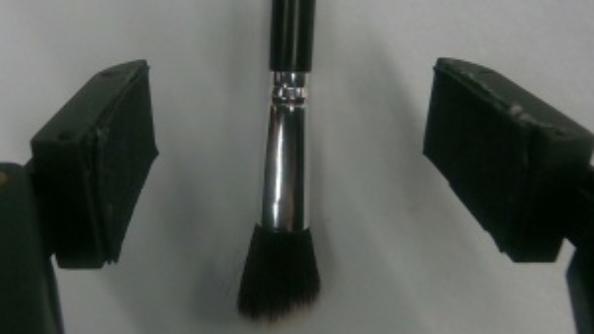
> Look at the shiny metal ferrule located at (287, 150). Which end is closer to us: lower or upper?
Upper
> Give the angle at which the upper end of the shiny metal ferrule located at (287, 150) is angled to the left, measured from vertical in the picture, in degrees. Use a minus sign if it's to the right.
-1
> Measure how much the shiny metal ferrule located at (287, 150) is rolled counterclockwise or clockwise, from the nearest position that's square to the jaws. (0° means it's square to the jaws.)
0°
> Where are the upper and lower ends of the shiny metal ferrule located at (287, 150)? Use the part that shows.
(288, 72) and (285, 231)
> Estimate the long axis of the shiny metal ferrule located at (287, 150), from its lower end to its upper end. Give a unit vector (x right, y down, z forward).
(0.03, -0.95, -0.31)
